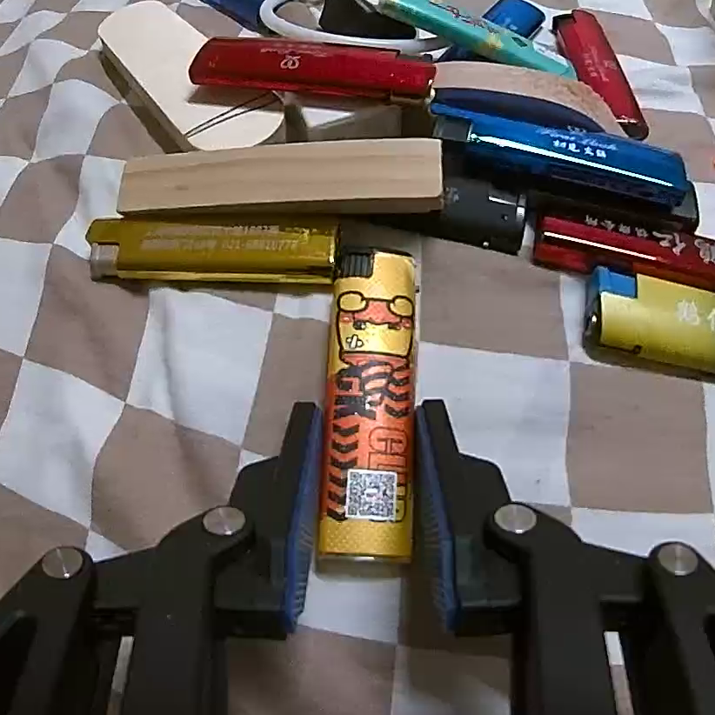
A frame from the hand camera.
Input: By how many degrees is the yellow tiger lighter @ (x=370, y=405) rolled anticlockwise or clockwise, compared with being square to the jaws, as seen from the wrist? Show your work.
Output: Ends: upper (x=377, y=247); lower (x=363, y=562)
Axis, lower to upper (right, down, forward): x=0.05, y=-0.94, z=0.33
Fingers: x=0.00, y=-0.39, z=0.92
Result: Clockwise by 4 degrees
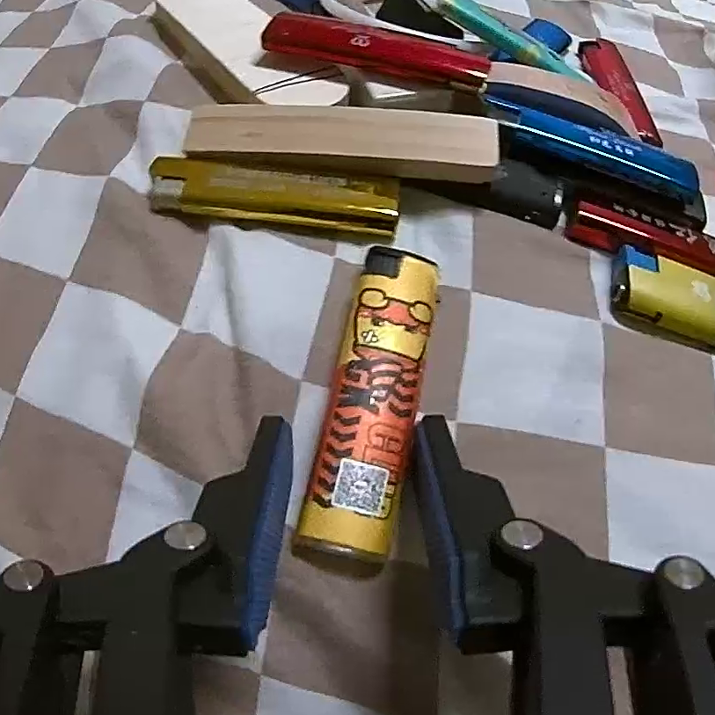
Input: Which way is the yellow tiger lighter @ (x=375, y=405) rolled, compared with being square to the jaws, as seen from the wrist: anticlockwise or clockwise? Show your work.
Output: Ends: upper (x=410, y=252); lower (x=336, y=556)
Axis, lower to upper (right, down, forward): x=0.24, y=-0.91, z=0.34
Fingers: x=-0.03, y=-0.37, z=0.93
Result: Clockwise
